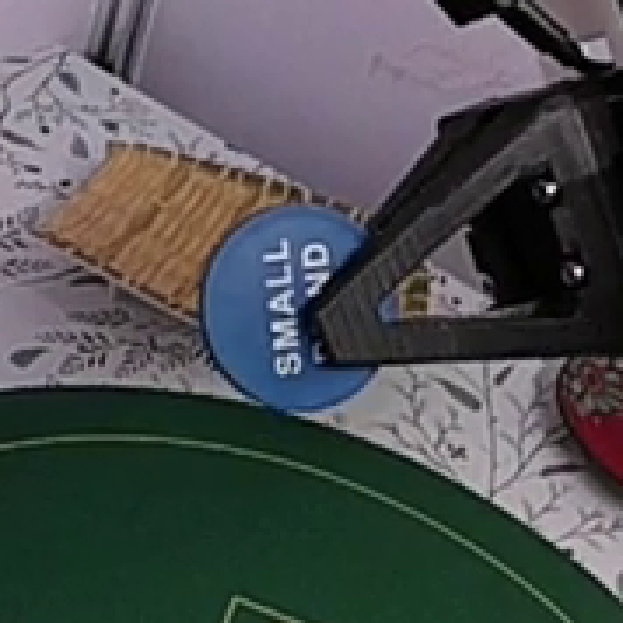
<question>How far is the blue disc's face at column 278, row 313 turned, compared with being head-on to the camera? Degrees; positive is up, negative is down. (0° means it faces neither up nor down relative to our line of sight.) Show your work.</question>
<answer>Normal (right, down, forward): x=0.32, y=0.01, z=-0.95
Result: -1</answer>
